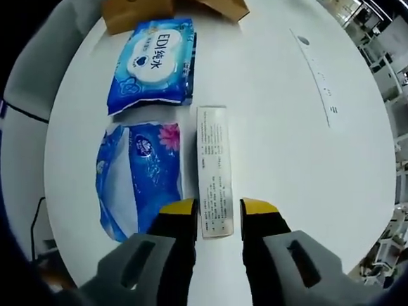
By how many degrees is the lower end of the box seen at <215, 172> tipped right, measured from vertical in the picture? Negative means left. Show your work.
Ends: lower <218, 237>; upper <212, 106>
Result: 3

